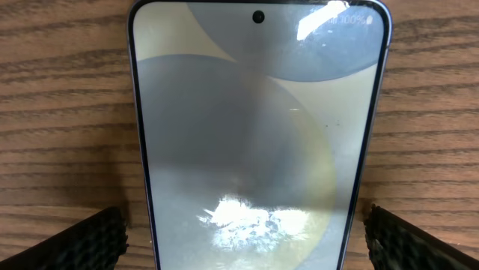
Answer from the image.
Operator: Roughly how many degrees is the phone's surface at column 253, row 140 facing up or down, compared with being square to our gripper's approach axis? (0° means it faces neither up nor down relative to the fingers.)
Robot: 6° up
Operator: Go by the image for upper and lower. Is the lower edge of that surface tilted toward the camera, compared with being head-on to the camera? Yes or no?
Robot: no
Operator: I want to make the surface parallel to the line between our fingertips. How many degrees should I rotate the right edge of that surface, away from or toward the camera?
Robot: turn it 1° away from the camera
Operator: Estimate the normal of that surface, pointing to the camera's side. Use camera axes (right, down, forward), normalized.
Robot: (-0.02, 0.34, -0.94)
